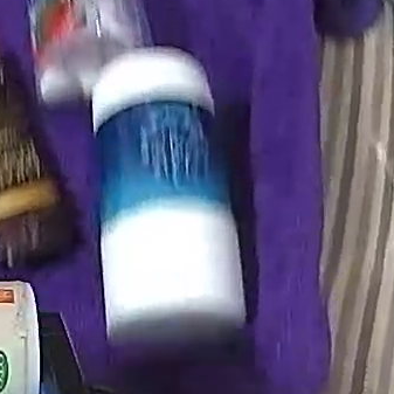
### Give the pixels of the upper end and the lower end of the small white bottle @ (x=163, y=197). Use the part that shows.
(x=144, y=49) and (x=175, y=345)

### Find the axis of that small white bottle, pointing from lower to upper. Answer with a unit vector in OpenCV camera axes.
(-0.12, -0.88, 0.45)

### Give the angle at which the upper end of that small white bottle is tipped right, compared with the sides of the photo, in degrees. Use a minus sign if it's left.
-6

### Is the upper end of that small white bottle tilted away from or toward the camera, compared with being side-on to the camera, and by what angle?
29 degrees away from the camera

